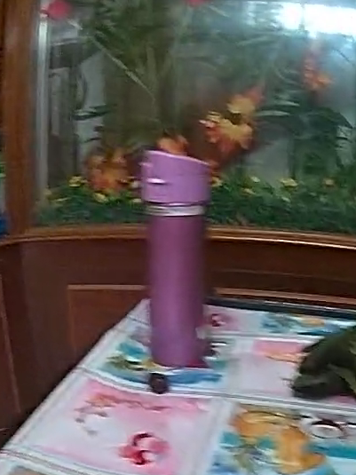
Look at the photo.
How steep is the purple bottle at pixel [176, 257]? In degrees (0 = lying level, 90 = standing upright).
88°
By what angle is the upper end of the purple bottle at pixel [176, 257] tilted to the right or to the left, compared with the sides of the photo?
To the right by 1°
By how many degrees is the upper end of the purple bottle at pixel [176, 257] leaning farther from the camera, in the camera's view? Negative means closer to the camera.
-15
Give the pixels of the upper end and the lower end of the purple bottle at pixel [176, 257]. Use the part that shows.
[179, 149] and [175, 366]
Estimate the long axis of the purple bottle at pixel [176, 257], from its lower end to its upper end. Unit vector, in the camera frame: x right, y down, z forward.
x=0.01, y=-0.98, z=-0.22
